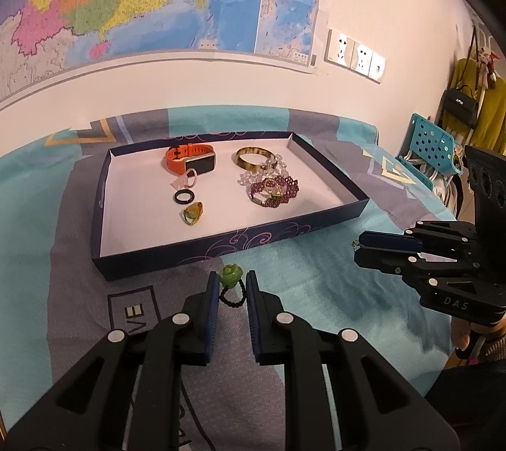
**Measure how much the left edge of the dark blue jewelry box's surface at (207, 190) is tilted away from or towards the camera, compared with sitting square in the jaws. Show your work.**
Normal (right, down, forward): x=0.19, y=-0.67, z=-0.72
Line between the fingertips: x=0.99, y=0.01, z=0.12
Result: 6° towards.

